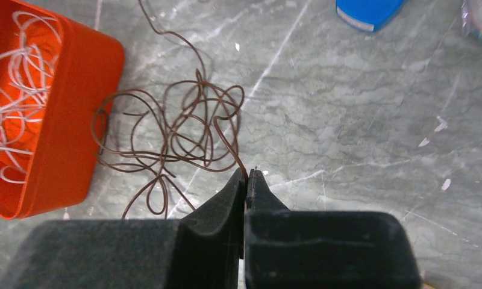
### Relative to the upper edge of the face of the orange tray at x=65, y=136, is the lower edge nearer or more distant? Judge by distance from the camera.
More distant

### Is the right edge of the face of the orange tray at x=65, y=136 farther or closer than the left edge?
Farther

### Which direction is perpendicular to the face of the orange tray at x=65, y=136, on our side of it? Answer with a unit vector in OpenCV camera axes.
[0.86, 0.38, -0.34]

